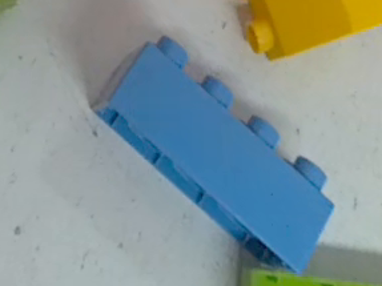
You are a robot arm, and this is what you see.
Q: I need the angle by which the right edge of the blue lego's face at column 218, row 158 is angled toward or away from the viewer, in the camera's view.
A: 15° away from the viewer
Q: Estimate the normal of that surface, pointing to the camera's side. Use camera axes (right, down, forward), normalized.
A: [0.23, -0.02, -0.97]
